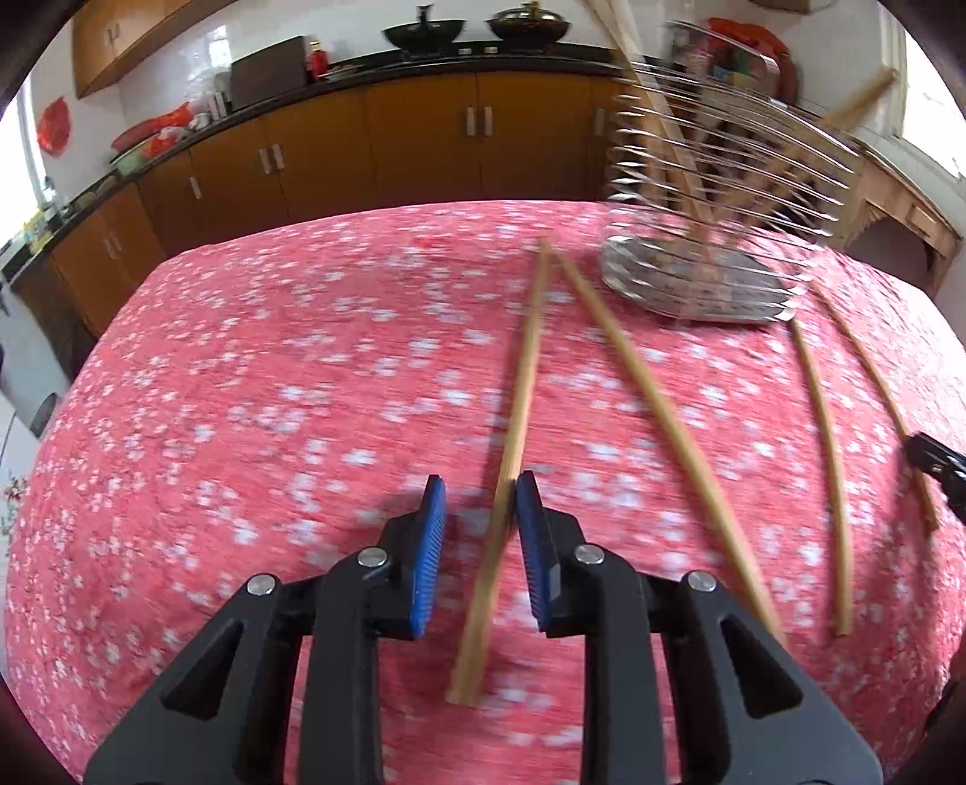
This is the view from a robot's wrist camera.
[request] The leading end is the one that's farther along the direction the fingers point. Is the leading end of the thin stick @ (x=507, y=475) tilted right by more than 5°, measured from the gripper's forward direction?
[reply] yes
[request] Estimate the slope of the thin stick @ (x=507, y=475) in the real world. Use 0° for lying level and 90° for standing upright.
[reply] 0°
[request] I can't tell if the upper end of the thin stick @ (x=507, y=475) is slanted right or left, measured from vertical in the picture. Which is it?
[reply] right
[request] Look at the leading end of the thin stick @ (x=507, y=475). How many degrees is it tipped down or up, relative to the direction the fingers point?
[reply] up by 36°
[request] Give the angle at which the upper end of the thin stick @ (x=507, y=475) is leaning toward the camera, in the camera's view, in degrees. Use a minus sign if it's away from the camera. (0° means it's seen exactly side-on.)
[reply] -41
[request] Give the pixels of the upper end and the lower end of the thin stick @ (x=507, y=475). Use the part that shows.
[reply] (x=545, y=241) and (x=459, y=704)
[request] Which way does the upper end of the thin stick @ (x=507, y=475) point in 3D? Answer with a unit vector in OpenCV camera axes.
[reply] (0.20, -0.77, 0.61)
